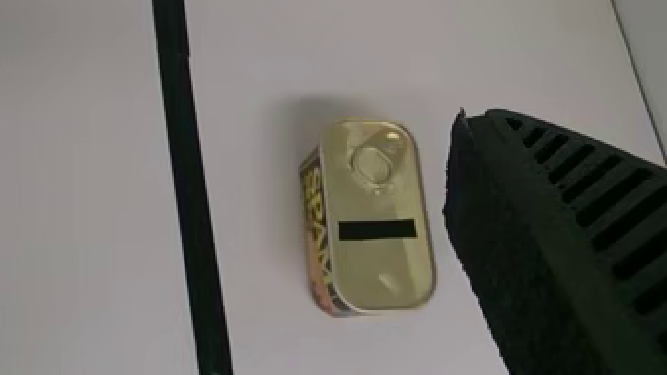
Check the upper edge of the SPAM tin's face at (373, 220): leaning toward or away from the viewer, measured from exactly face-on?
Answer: away from the viewer
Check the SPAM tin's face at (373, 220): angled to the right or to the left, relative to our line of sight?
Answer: to the right
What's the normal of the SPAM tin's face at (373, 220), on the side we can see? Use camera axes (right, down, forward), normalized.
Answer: x=0.29, y=-0.24, z=-0.93
